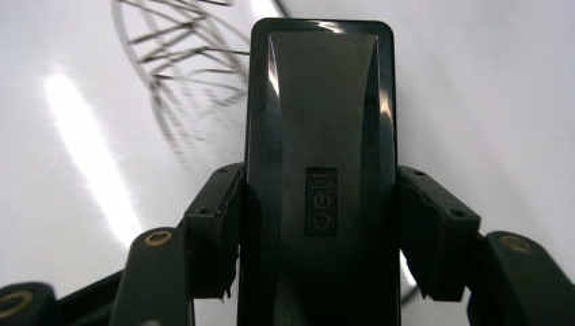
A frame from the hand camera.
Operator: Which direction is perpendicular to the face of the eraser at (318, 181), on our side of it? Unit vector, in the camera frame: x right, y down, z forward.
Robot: x=0.00, y=-0.09, z=-1.00
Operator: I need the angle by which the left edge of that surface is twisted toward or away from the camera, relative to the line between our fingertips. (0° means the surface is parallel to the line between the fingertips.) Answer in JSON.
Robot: {"direction": "none", "degrees": 0}
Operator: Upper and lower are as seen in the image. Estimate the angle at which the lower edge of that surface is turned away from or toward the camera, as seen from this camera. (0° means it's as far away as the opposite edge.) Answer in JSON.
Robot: {"direction": "toward", "degrees": 1}
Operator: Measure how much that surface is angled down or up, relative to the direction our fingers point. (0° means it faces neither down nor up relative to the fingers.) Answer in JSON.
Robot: {"direction": "up", "degrees": 22}
